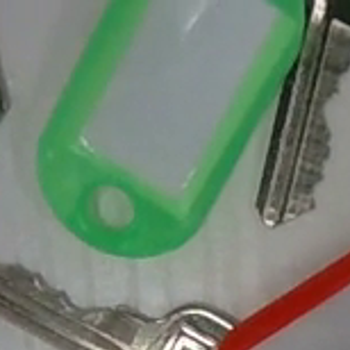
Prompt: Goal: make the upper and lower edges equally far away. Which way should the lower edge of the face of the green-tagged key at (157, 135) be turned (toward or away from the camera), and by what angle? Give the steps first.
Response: Normal (right, down, forward): (-0.17, -0.02, -0.99)
Result: Turn it 3° away from the camera

